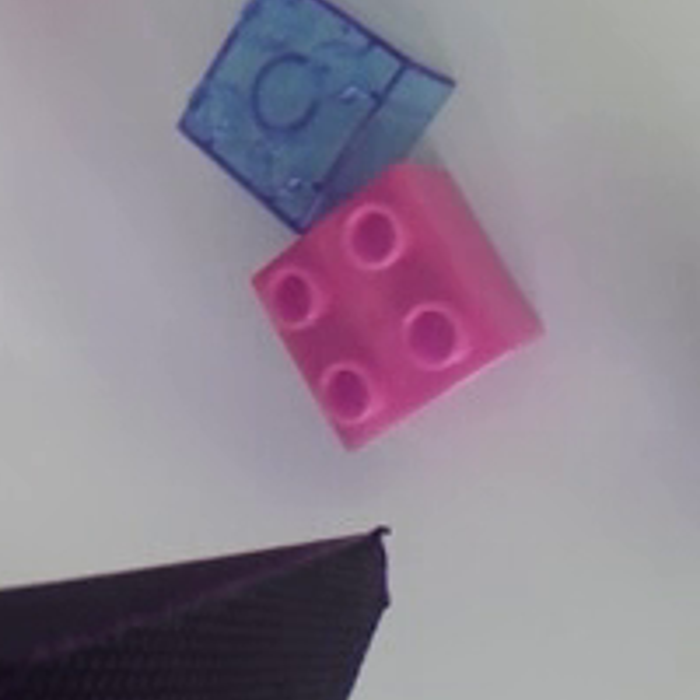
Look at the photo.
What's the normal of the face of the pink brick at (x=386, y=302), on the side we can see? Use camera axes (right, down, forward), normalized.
[-0.45, 0.18, -0.88]
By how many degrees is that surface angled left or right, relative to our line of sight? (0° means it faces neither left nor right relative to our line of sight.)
24° left
